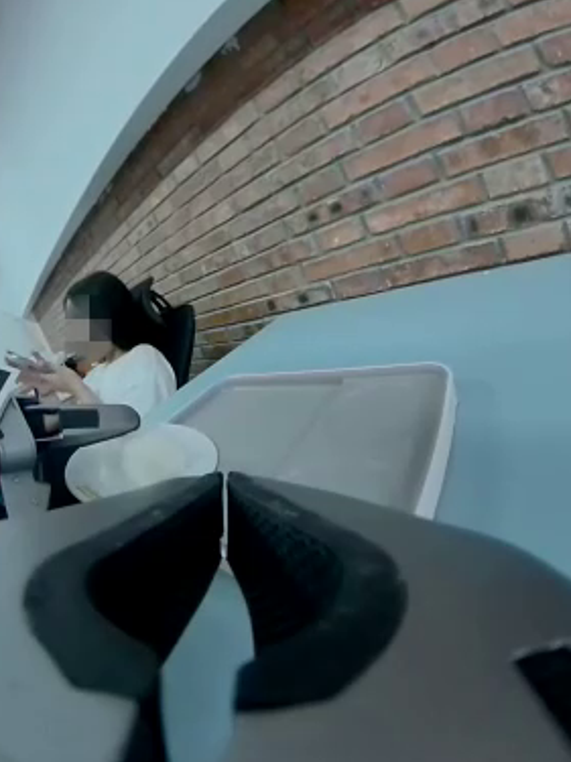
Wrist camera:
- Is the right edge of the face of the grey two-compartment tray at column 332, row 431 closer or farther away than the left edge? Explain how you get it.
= Normal (right, down, forward): (-0.38, -0.83, -0.41)
Result: Closer.
